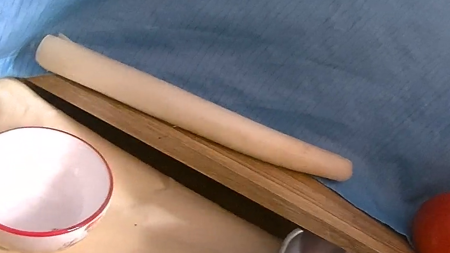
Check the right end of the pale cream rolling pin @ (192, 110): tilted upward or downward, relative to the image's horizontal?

Downward

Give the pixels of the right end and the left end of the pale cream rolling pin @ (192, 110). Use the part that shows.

(347, 183) and (35, 54)

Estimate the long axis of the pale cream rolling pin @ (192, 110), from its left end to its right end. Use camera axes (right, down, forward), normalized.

(0.90, 0.40, 0.18)

